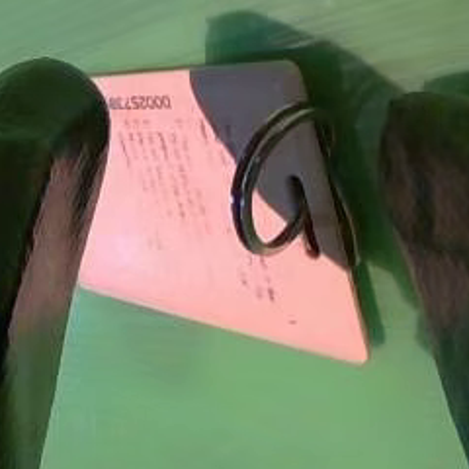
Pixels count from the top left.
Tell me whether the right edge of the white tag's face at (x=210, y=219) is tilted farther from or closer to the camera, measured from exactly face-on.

Closer.

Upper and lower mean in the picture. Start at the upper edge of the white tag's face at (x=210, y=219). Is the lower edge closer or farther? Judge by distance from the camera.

Farther.

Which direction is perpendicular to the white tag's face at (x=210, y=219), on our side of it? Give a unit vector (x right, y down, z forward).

(-0.64, 0.41, -0.65)

